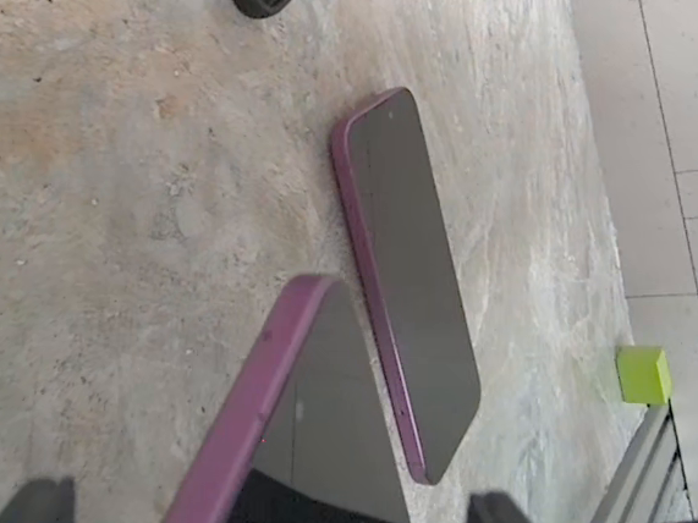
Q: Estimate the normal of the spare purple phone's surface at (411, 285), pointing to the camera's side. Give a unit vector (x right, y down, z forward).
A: x=0.86, y=-0.05, z=-0.51
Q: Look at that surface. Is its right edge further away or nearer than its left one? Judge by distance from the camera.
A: Further away
